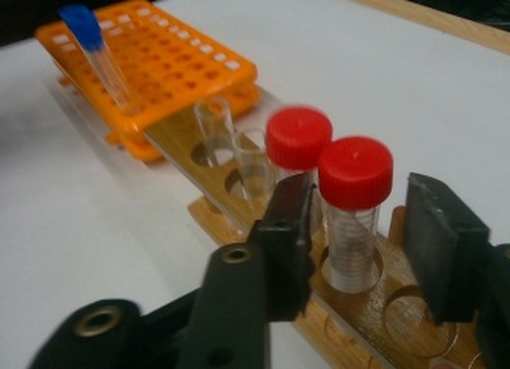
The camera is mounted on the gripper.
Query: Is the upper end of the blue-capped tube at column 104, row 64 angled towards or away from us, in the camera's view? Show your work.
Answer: Ends: upper column 72, row 5; lower column 130, row 114
Axis, lower to upper (right, down, forward): x=-0.14, y=-0.65, z=-0.75
Result: Towards us
